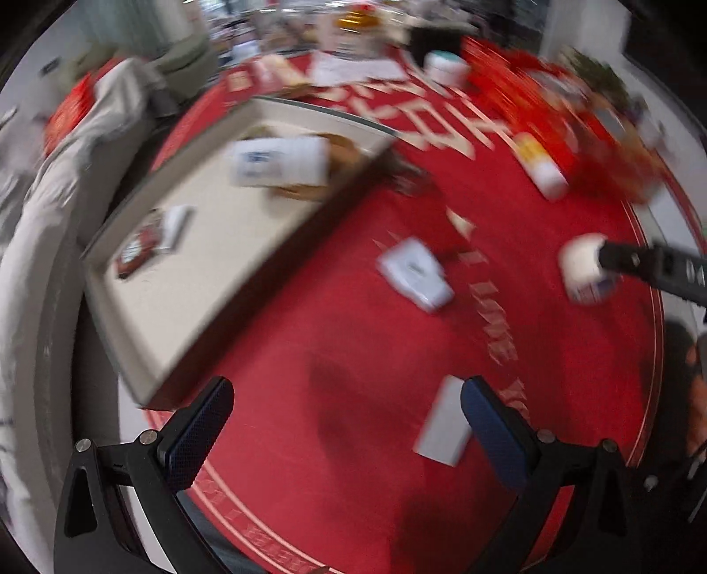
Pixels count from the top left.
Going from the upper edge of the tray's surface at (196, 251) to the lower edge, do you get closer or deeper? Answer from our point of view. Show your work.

Normal (right, down, forward): x=-0.05, y=-0.41, z=-0.91
Result: closer

